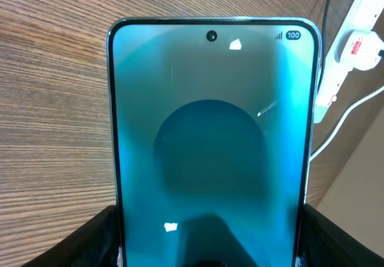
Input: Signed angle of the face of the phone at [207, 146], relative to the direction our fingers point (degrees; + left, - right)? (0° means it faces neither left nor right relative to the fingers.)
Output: 1
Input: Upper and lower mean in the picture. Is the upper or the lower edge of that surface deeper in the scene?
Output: Lower.
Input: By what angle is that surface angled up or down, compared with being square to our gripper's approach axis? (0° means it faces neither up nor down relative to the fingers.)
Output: 13° up.
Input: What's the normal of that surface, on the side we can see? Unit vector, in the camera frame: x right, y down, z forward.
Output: [-0.09, 0.22, -0.97]
